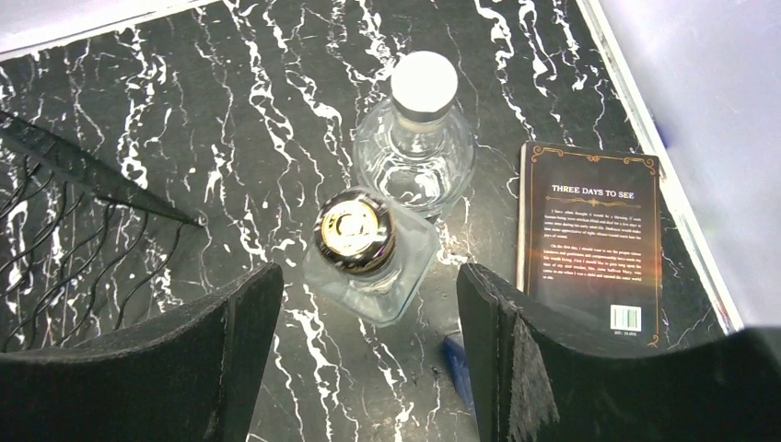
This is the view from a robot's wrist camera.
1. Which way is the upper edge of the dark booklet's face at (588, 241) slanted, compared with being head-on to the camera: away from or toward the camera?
Away from the camera.
